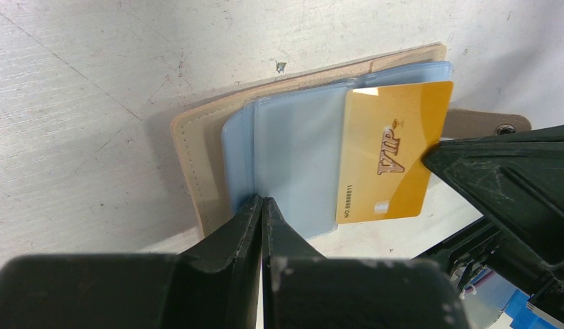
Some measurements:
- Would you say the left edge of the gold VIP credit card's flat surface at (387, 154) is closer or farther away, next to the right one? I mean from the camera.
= Closer
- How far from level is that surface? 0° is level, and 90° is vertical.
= 23 deg
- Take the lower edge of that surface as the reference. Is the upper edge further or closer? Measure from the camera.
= Closer
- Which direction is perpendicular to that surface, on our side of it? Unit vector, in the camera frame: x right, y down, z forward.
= [0.12, 0.50, -0.86]
